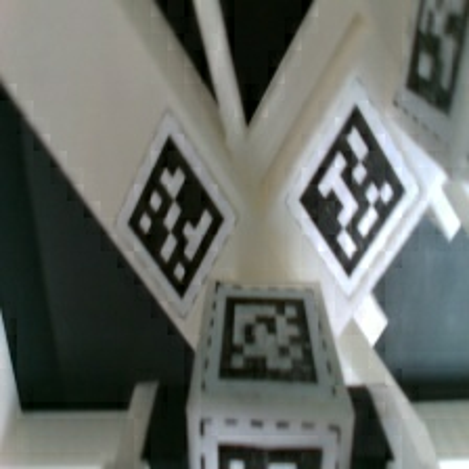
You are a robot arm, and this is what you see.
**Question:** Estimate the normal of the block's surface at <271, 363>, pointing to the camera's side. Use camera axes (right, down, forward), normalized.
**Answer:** [-0.01, -0.90, -0.43]

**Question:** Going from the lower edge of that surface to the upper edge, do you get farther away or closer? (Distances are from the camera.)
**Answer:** farther away

